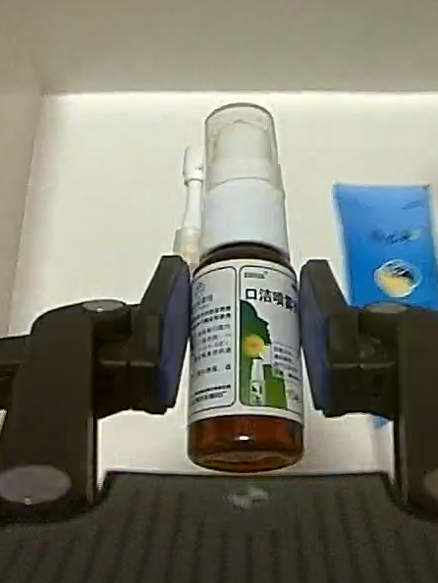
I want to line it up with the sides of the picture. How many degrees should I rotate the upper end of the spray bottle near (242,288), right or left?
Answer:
Turn it 1° right.
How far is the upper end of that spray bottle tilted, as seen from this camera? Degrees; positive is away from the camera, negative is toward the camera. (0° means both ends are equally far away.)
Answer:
42
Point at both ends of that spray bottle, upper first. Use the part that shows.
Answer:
(238,103) and (246,472)
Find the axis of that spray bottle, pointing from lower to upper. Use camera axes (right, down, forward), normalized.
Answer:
[0.01, -0.78, 0.63]
